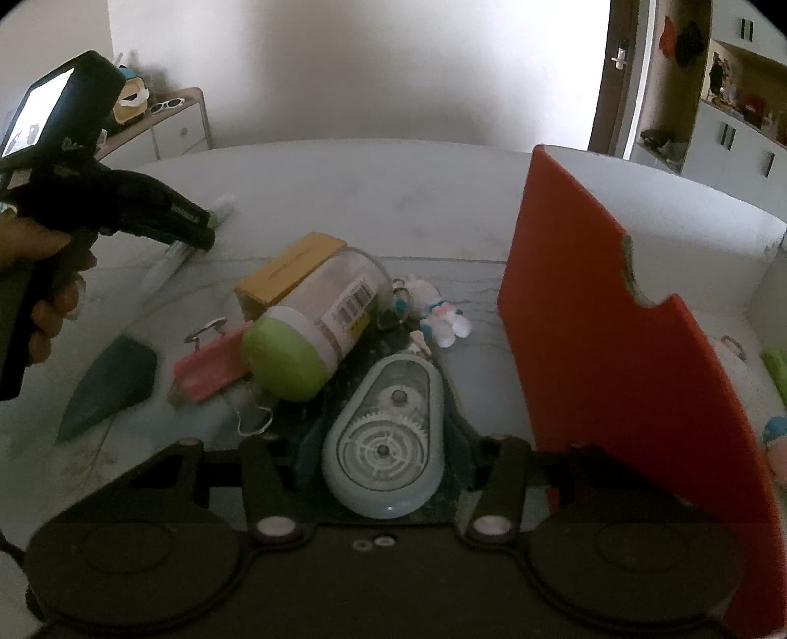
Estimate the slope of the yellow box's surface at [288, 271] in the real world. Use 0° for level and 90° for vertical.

2°

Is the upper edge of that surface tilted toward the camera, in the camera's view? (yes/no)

No

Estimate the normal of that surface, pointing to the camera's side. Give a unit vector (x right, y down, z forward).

x=-0.01, y=-0.71, z=-0.70

